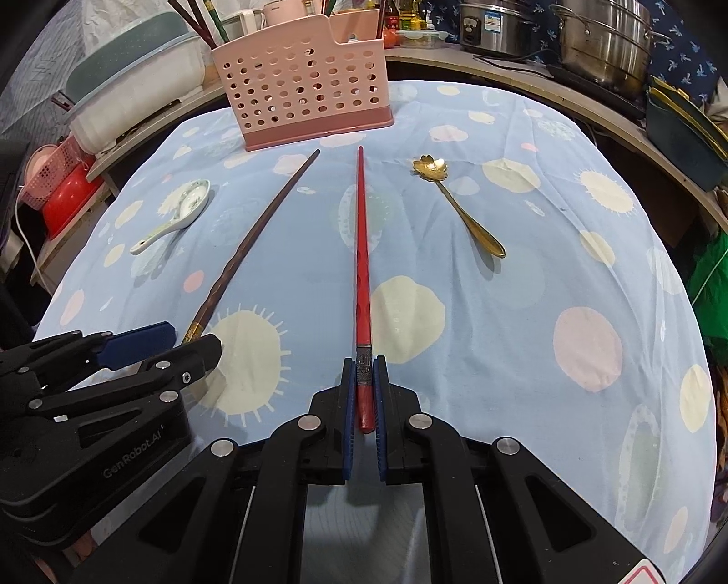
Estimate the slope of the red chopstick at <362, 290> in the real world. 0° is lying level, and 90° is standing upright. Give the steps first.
Ends: upper <360, 146>; lower <365, 434>
Axis, lower to upper (right, down, forward): [-0.02, -0.80, 0.60]
Up: [-0.13, -0.55, -0.82]
Result: 3°
